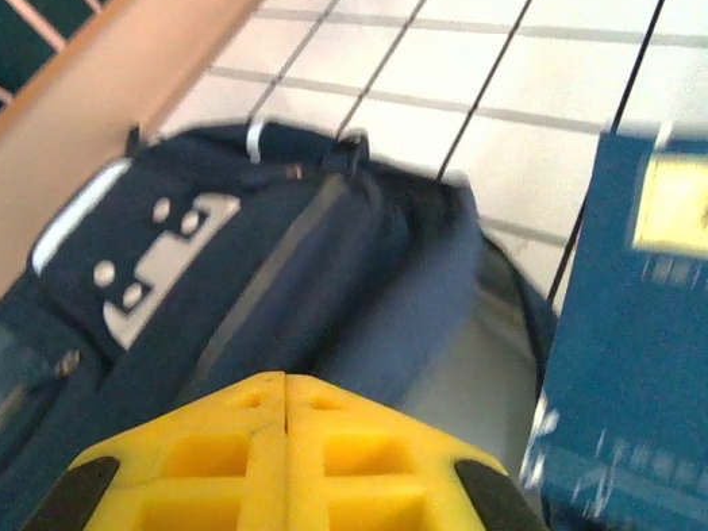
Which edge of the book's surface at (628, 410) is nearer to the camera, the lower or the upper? Lower
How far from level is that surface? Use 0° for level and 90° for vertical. 9°
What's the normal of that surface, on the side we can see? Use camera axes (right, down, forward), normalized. x=-0.33, y=-0.39, z=-0.86
